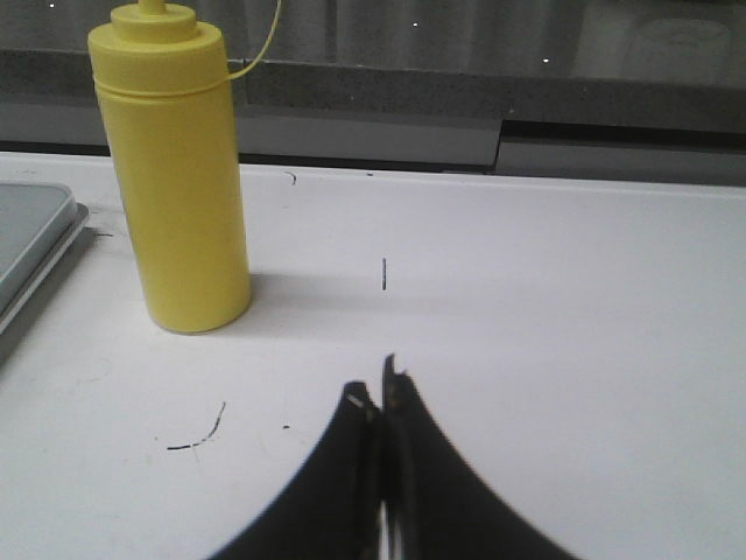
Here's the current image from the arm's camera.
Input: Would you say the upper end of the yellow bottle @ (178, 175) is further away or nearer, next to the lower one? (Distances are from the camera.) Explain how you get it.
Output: Ends: upper (152, 0); lower (202, 330)
Axis, lower to upper (right, down, forward): [0.06, -0.81, -0.58]
Result: Nearer
